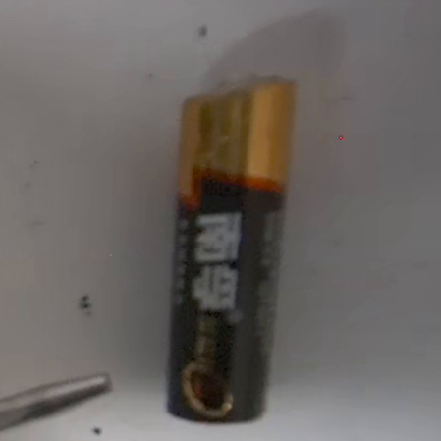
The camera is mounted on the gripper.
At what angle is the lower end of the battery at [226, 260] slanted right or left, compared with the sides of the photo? Left by 6 degrees.
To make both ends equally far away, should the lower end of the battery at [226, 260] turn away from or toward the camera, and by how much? Turn it toward the camera by 3 degrees.
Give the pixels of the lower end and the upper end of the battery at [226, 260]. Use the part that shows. [208, 422] and [246, 82]
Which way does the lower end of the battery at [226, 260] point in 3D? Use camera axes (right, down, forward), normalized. [-0.02, 1.00, 0.02]
